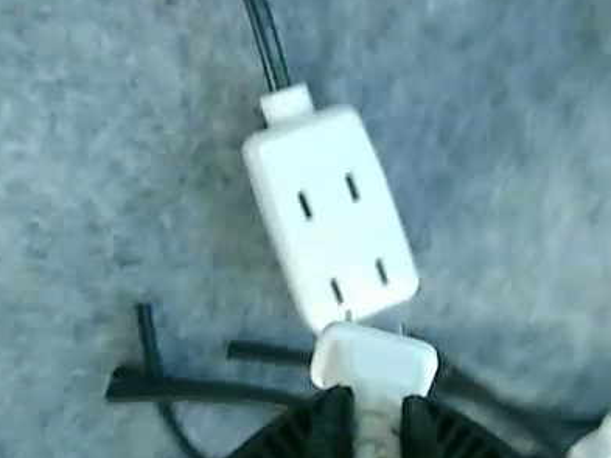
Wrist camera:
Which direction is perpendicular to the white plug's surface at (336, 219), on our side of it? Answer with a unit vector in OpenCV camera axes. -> [0.09, 0.08, -0.99]
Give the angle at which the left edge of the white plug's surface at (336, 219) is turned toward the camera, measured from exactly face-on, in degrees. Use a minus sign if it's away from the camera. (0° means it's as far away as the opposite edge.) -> 8
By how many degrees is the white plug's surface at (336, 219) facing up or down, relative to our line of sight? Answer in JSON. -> {"direction": "down", "degrees": 4}
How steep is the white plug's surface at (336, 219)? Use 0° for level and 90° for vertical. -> 2°.
